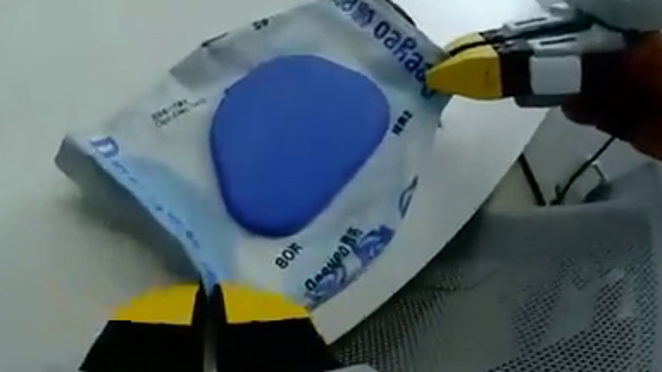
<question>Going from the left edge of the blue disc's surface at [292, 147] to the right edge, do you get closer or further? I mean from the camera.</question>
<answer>further</answer>
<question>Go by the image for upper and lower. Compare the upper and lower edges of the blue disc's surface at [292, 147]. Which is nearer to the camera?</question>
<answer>lower</answer>
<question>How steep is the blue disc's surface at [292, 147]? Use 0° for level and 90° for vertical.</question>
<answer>5 degrees</answer>
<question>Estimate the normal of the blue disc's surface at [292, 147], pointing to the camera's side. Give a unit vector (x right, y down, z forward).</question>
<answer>[0.52, -0.31, -0.80]</answer>
